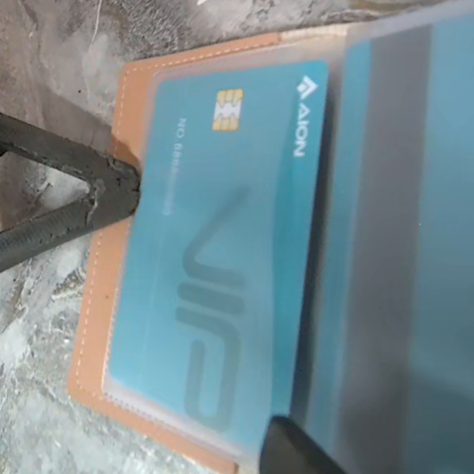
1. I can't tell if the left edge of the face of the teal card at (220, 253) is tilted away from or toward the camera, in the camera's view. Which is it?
Away
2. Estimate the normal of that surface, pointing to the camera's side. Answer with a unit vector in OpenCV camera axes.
[-0.58, -0.13, -0.80]
